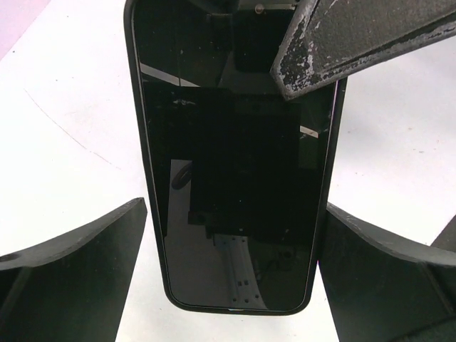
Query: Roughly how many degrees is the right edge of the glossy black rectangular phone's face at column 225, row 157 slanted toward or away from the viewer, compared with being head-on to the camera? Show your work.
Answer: Normal (right, down, forward): (-0.04, 0.35, -0.94)
Result: Toward by 3°
